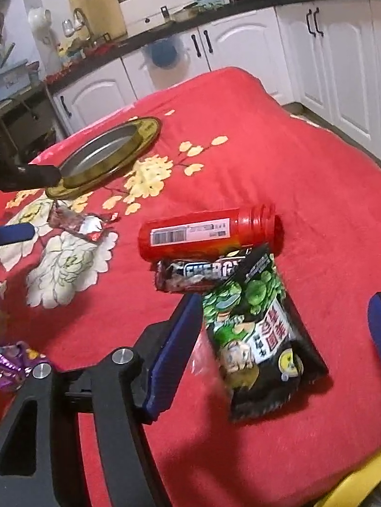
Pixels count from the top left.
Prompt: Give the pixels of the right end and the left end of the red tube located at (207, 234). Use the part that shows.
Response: (277, 224) and (138, 243)

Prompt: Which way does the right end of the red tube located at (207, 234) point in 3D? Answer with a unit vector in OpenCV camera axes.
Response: (0.90, -0.11, -0.42)

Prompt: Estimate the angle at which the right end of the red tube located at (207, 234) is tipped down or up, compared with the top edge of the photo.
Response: Up by 8 degrees

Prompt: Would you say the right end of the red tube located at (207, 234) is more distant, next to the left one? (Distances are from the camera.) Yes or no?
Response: No

